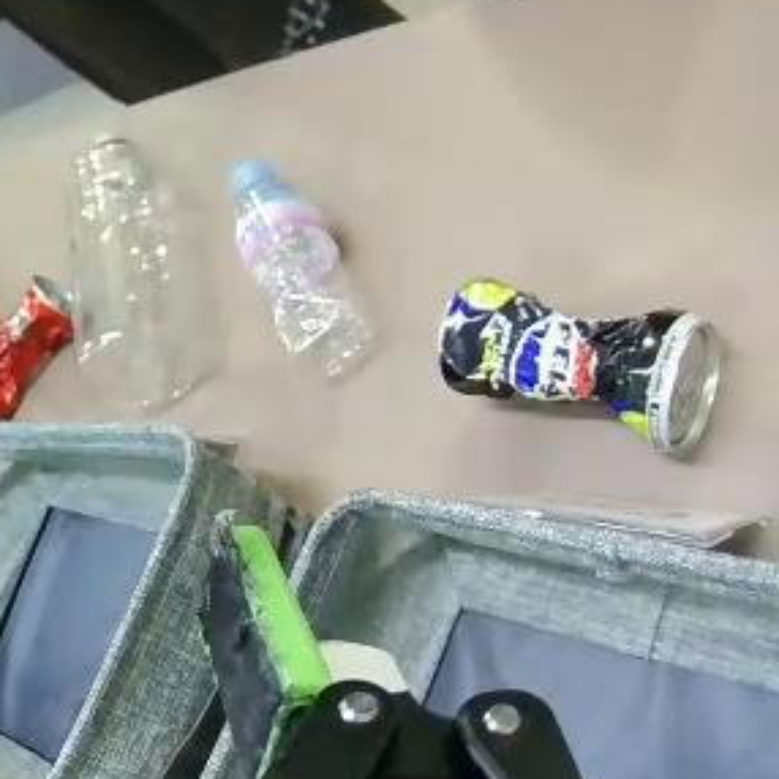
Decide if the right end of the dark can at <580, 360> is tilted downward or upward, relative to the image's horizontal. Downward.
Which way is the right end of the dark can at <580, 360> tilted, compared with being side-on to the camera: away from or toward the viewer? Toward the viewer.
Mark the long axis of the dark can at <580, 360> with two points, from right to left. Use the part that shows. <716, 390> and <441, 330>
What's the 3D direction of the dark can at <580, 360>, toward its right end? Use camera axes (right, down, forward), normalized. [0.72, 0.20, -0.66]
